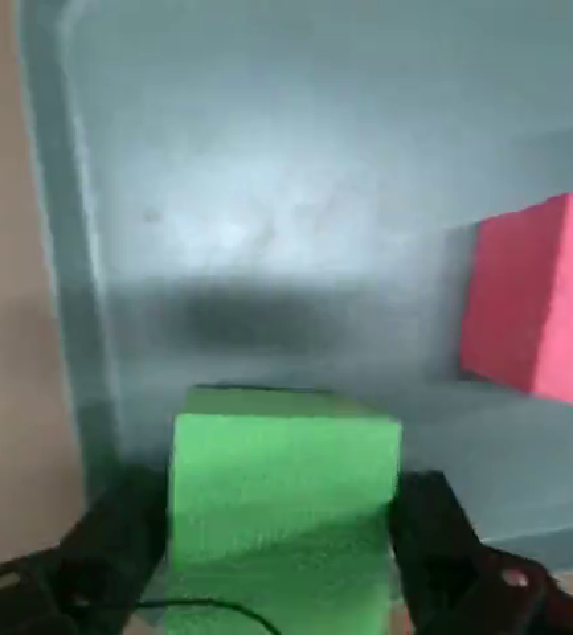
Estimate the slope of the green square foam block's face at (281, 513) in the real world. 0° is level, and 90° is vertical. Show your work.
Normal (right, down, forward): (0.04, -0.05, -1.00)
Up: (0.06, 0.06, -1.00)
Result: 7°.
